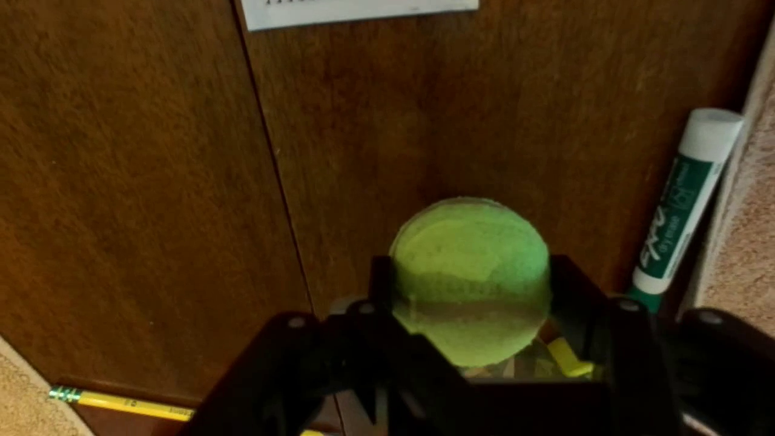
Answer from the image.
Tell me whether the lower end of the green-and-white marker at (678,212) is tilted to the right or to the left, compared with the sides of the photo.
left
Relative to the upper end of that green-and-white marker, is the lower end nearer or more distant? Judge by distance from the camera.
more distant
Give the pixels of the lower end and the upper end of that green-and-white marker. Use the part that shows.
(639,307) and (721,109)
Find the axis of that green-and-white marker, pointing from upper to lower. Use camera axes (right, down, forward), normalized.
[0.00, 0.84, 0.54]
